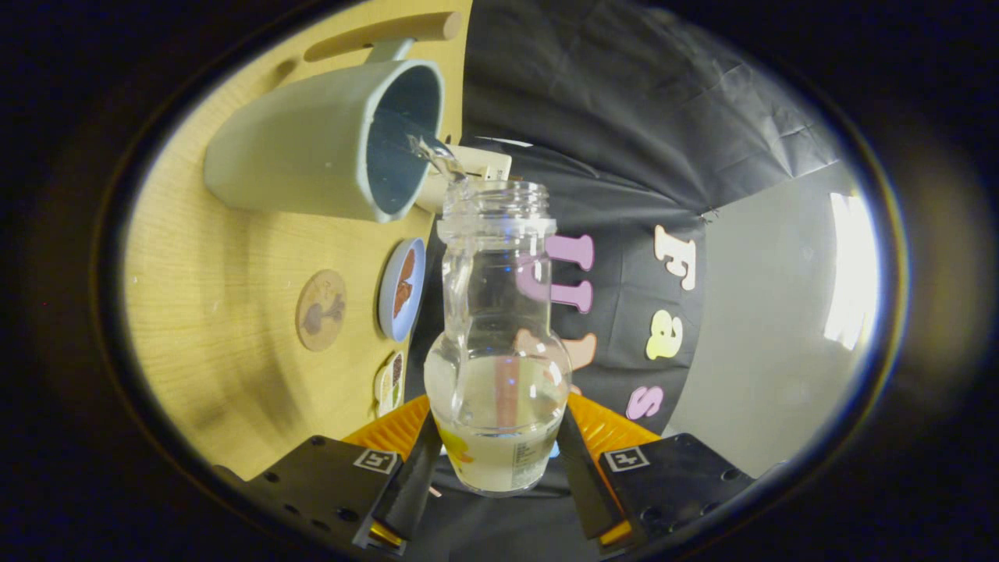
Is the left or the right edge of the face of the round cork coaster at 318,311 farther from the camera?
The right edge
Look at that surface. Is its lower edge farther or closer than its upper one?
Farther
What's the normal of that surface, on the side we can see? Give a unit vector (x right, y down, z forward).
x=0.98, y=0.18, z=0.01
